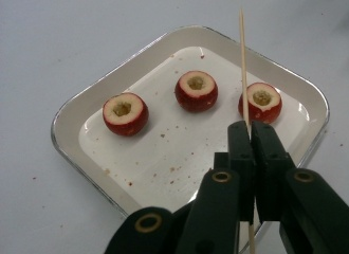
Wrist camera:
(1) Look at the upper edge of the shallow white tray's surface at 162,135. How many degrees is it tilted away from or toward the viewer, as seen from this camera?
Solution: Away from the viewer by 30°.
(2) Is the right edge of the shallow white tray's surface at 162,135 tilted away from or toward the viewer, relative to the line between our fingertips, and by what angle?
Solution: Away from the viewer by 2°.
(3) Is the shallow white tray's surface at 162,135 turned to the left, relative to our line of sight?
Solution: Yep.
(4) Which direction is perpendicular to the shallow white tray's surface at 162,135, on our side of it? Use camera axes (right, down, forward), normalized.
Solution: x=-0.15, y=-0.52, z=-0.84
